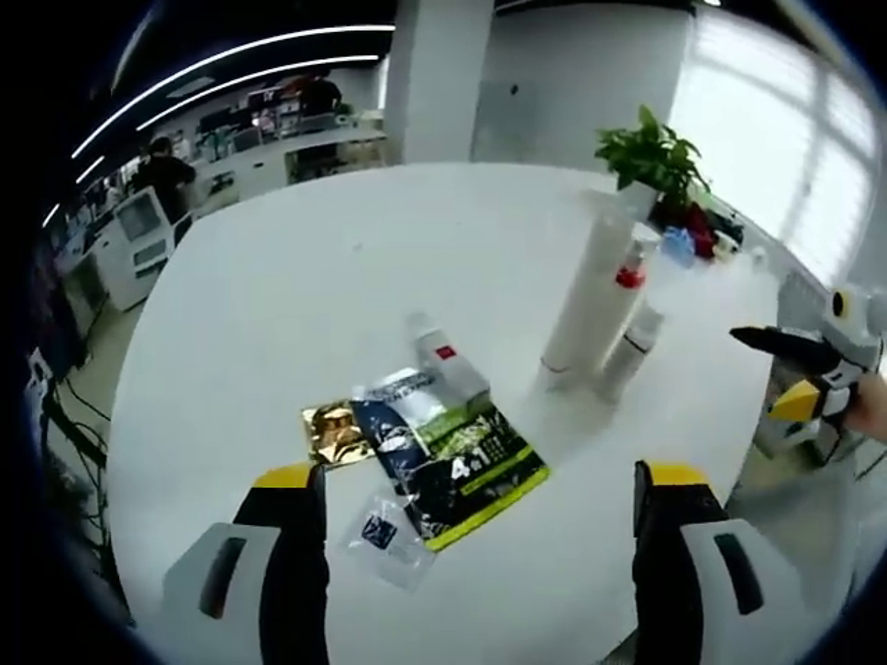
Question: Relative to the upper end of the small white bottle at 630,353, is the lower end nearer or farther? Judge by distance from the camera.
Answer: farther

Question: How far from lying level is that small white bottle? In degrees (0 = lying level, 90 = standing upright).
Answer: 88°

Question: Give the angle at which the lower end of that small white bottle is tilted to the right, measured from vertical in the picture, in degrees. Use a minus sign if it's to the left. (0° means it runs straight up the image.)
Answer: -31

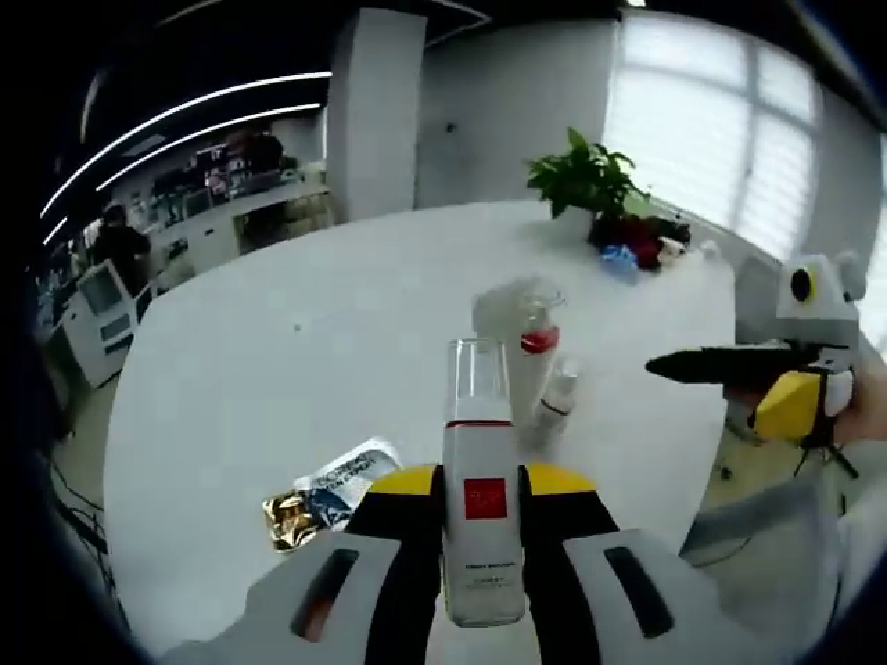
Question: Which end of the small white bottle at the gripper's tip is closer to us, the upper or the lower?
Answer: lower

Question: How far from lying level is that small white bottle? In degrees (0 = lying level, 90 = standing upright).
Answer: 16°

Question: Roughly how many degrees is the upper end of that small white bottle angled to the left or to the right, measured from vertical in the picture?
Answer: 3° left

